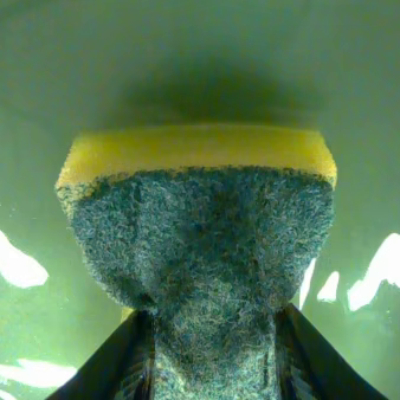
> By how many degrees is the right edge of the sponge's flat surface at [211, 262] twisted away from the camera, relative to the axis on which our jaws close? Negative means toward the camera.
1
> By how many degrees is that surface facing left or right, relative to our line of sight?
0°
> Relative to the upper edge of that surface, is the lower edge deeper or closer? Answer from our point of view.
deeper
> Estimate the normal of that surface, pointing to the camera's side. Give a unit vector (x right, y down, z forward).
(-0.02, 0.44, -0.90)
